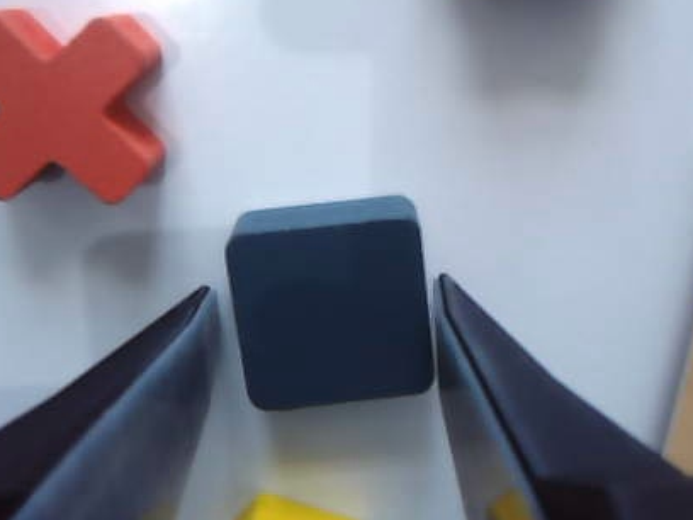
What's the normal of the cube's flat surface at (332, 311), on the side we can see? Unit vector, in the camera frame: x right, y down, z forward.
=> x=-0.04, y=0.33, z=-0.94
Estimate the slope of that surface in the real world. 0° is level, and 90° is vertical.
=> 3 degrees
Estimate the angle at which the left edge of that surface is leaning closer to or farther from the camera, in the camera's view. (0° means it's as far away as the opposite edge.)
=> Farther from the camera by 4 degrees
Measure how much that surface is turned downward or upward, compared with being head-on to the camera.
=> Downward by 23 degrees
